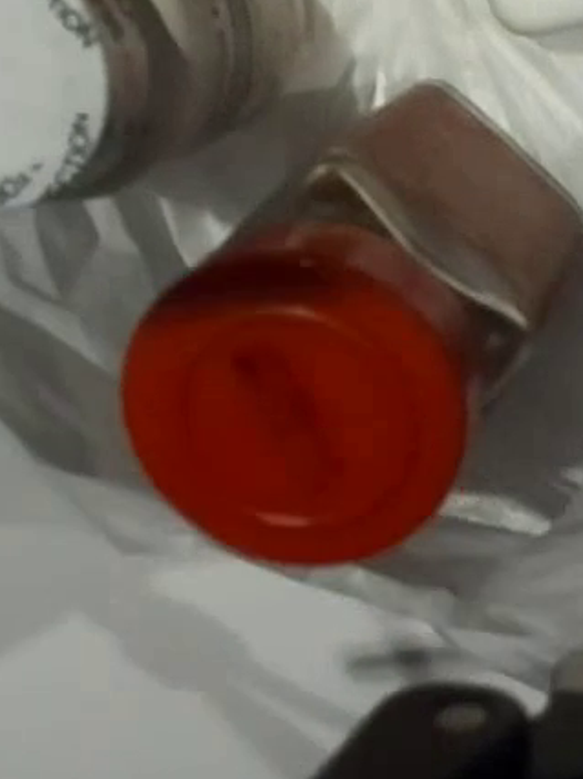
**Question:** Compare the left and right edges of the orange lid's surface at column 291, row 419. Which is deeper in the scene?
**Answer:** Left.

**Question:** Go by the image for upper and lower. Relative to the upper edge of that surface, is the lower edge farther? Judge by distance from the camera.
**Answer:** Yes.

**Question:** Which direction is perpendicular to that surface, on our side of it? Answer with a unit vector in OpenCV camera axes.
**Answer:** x=-0.26, y=0.33, z=-0.91

